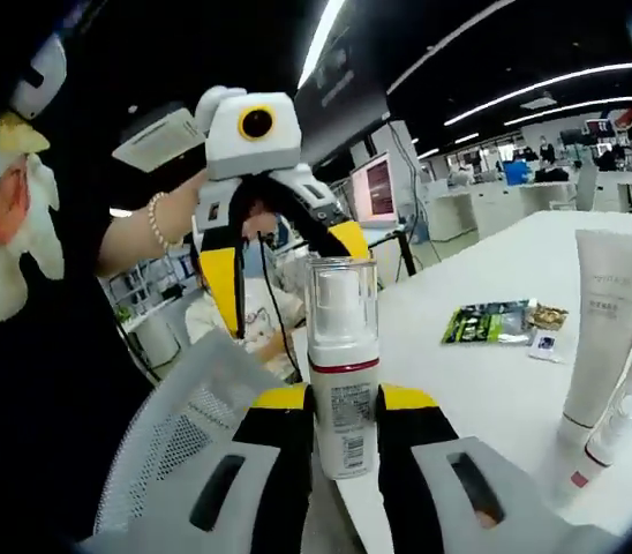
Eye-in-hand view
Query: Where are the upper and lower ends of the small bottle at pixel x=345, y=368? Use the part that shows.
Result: x=338, y=257 and x=352, y=477
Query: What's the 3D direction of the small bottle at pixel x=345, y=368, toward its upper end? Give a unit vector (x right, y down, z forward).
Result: (-0.06, -1.00, -0.04)
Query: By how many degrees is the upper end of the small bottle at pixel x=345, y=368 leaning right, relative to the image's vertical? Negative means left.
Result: -3
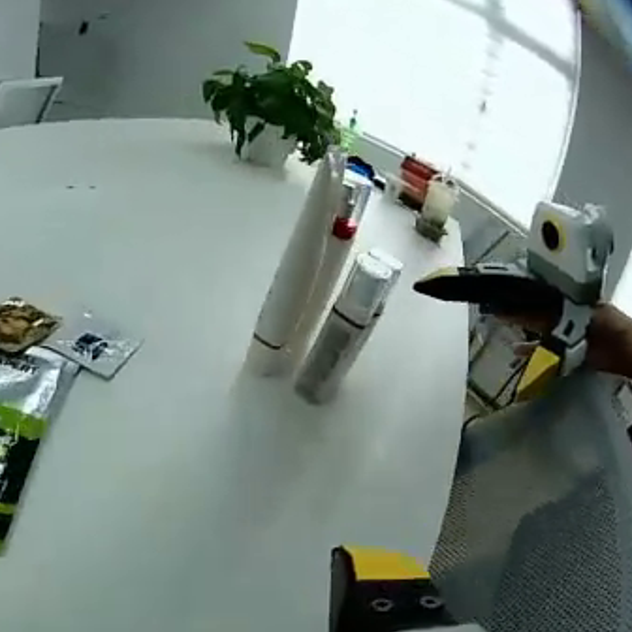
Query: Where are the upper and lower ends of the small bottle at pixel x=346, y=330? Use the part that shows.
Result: x=379, y=259 and x=308, y=399
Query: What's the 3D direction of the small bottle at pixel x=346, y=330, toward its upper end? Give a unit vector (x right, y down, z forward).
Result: (0.39, -0.81, -0.44)
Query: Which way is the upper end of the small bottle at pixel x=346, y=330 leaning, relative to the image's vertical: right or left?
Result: Right
